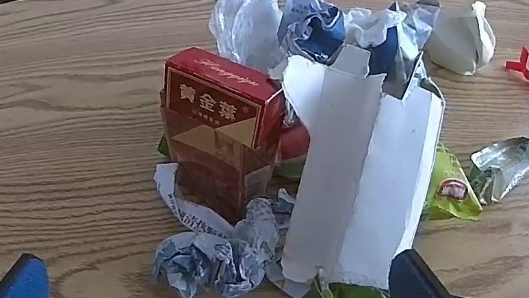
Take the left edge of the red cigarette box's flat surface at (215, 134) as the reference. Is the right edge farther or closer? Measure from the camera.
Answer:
closer
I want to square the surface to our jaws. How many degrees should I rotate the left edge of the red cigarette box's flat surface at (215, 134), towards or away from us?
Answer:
turn it towards us by 33 degrees
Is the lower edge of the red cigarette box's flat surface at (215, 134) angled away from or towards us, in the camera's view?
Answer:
away
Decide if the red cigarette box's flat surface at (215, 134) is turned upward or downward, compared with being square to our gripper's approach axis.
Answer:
down
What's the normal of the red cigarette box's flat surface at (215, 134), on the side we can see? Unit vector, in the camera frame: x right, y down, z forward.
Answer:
x=-0.46, y=0.54, z=-0.70
